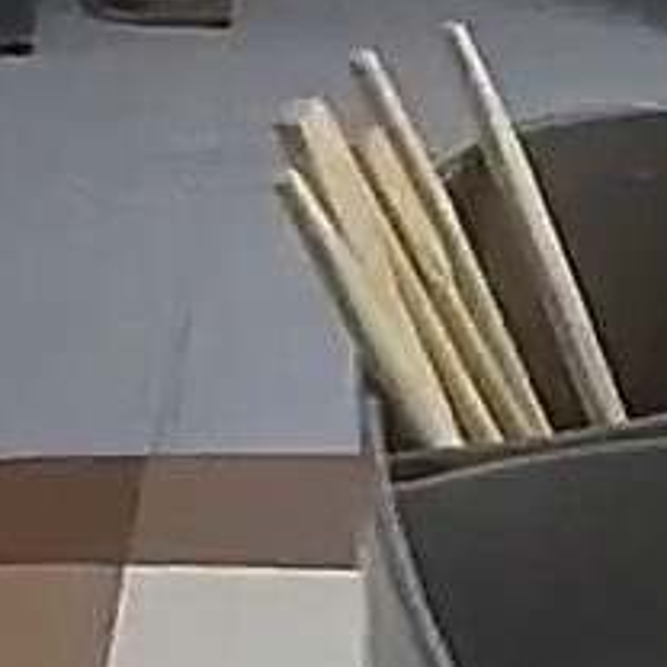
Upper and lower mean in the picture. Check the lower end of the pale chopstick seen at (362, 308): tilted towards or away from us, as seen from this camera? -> away from us
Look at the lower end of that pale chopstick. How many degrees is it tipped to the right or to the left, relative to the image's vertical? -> to the right by 30°
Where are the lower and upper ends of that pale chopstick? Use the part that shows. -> (443, 447) and (282, 169)
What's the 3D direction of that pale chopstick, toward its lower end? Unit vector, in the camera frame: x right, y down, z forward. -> x=0.43, y=0.71, z=0.56
